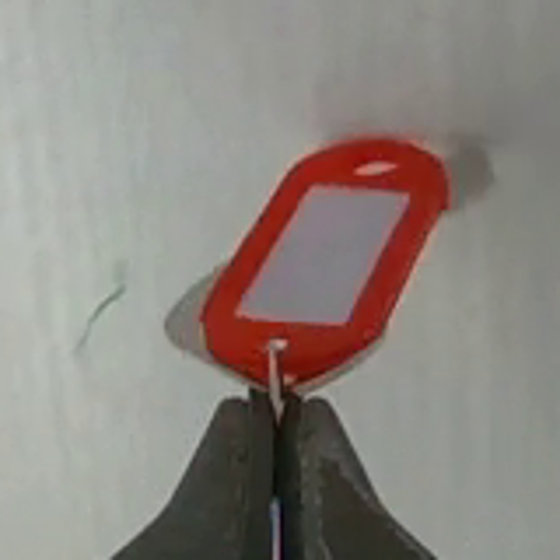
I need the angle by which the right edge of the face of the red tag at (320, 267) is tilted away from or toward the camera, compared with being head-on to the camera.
2° toward
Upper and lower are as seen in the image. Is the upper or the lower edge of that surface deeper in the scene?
upper
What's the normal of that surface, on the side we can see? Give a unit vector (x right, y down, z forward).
[-0.04, -0.82, -0.57]
